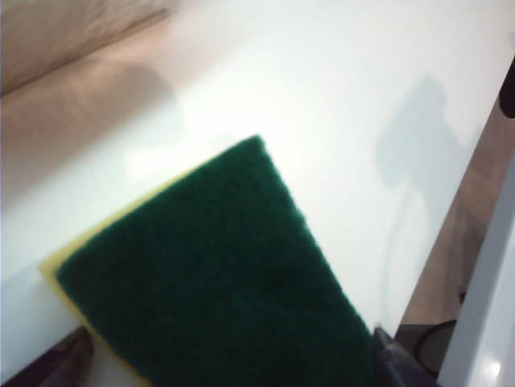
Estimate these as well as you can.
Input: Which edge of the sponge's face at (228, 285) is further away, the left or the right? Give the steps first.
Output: Normal (right, down, forward): (0.48, -0.23, -0.85)
Result: Right.
